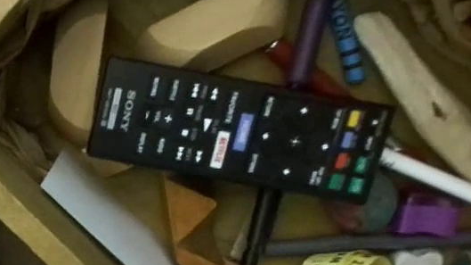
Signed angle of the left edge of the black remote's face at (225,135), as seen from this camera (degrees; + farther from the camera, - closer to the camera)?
-15

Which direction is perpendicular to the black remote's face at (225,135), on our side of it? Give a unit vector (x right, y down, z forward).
[0.27, 0.11, -0.96]

